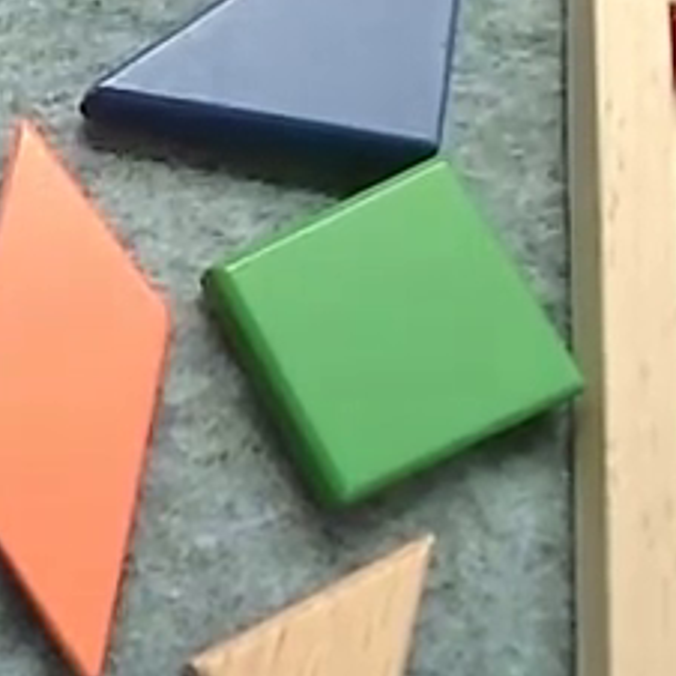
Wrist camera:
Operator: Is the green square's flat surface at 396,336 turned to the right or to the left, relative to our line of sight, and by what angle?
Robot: To the right by 18°
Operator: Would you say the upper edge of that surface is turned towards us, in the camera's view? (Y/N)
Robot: N
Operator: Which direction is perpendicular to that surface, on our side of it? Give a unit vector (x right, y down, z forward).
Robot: x=0.27, y=-0.24, z=-0.93
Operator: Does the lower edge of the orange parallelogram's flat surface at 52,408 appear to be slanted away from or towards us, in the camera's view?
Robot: Towards us
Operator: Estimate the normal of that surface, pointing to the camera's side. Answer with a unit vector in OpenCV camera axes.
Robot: x=0.26, y=-0.23, z=-0.94
